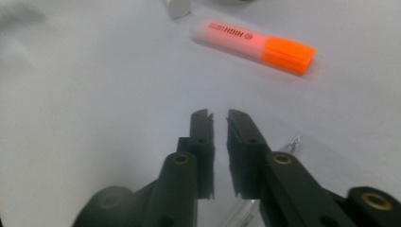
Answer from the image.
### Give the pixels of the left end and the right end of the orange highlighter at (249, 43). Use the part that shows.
(192, 25) and (309, 62)

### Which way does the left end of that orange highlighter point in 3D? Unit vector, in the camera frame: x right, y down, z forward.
(-0.83, -0.41, 0.37)

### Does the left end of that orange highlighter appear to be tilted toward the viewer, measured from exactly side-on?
No.

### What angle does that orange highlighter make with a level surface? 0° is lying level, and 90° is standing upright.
1°.

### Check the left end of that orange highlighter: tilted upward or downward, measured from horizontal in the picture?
Up.

